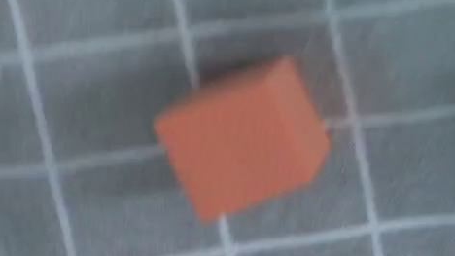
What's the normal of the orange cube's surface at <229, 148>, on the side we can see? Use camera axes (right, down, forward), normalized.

[-0.26, 0.25, -0.93]

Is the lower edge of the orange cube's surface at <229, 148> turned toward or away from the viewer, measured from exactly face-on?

away

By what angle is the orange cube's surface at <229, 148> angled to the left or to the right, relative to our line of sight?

15 degrees left

